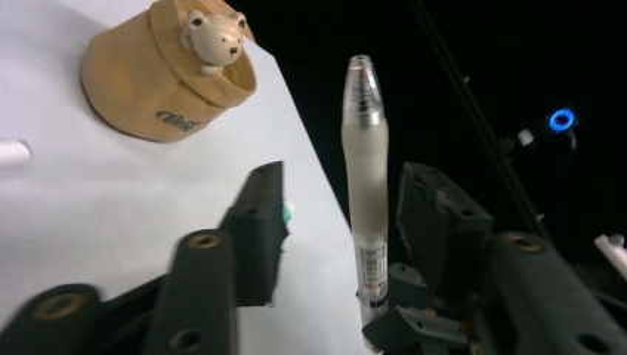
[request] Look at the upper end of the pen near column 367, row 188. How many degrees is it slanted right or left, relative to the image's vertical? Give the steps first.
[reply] Ends: upper column 359, row 55; lower column 374, row 324
Result: Left by 3 degrees.
